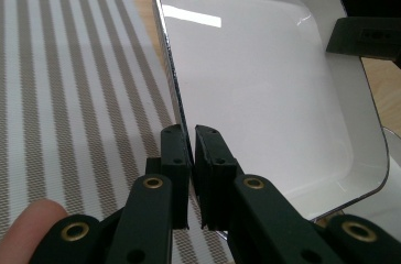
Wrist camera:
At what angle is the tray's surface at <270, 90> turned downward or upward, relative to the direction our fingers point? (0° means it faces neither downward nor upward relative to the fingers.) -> 30 degrees upward
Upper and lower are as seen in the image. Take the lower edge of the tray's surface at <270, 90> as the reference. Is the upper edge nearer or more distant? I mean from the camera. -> more distant
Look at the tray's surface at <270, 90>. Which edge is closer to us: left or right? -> the left edge
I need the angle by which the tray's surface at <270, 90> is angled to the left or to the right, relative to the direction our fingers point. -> 17 degrees to the right
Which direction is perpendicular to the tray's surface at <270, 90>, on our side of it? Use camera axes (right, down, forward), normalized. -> x=0.38, y=-0.22, z=-0.90
